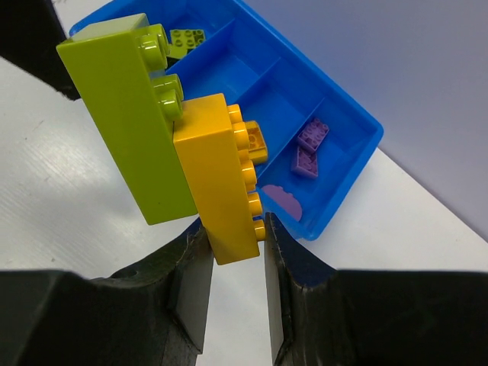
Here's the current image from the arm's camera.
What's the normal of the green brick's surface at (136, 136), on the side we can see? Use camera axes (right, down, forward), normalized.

[0.15, 0.58, -0.80]

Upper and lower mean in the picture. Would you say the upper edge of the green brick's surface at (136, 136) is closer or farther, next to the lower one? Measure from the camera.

Closer.

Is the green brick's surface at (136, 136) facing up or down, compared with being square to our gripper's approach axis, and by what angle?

14 deg up.

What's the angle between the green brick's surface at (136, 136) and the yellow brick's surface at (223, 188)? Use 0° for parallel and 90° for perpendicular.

2 deg.

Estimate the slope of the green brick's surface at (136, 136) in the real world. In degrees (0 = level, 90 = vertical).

51 deg.

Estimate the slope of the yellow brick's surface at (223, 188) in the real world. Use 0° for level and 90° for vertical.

52 deg.

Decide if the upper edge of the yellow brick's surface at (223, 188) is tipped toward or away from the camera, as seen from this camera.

Toward.

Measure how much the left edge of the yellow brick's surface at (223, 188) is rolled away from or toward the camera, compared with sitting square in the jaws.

12 deg toward.

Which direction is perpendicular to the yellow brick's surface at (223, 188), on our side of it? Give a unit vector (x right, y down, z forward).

[0.18, 0.60, -0.78]

